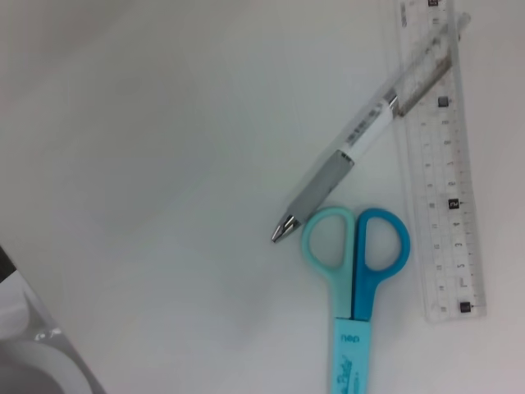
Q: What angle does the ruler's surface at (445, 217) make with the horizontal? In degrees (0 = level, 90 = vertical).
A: 1 deg
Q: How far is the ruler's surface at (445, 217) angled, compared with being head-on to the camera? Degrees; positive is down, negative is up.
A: -4
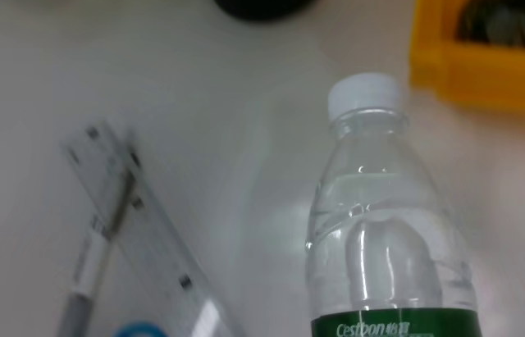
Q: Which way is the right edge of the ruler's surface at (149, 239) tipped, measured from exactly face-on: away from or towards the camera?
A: towards
